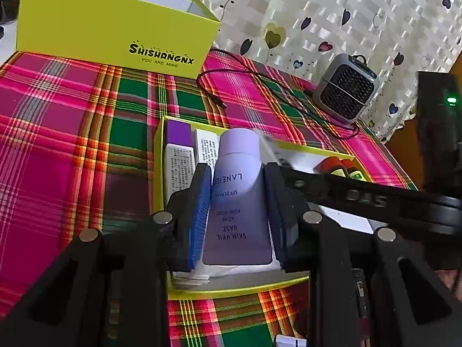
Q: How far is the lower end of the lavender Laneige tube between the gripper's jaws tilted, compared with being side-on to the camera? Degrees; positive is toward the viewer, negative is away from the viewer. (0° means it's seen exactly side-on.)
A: 24
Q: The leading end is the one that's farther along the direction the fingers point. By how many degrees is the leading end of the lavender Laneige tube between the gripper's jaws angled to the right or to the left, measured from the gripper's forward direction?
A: Right by 1 degree
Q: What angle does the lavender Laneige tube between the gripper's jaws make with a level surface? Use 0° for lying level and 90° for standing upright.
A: 13 degrees
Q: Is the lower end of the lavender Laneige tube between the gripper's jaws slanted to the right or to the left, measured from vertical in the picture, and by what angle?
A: Left by 1 degree
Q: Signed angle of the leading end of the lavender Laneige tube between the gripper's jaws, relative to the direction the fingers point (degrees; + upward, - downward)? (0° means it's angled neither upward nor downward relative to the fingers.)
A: 31
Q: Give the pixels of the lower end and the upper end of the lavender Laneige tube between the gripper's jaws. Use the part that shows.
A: (x=236, y=265) and (x=238, y=128)
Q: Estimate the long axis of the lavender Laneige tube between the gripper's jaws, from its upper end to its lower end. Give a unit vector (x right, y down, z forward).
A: (-0.03, 0.88, -0.47)
